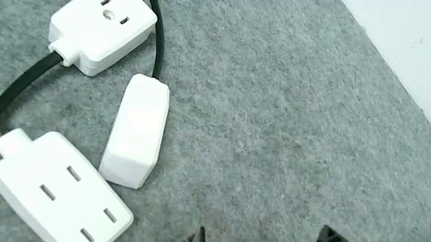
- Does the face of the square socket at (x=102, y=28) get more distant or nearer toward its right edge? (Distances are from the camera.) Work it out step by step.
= Normal (right, down, forward): (0.51, -0.35, -0.79)
Result: more distant
